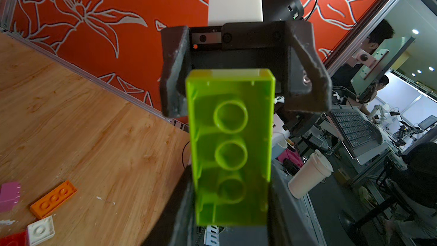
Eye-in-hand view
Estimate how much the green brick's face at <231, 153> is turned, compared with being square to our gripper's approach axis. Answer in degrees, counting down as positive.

-15

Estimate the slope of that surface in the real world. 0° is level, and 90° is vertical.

81°

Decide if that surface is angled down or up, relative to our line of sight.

Down

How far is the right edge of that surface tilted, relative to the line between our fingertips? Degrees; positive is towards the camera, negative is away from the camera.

0

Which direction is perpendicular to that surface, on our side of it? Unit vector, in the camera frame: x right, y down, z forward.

x=-0.05, y=0.46, z=-0.89

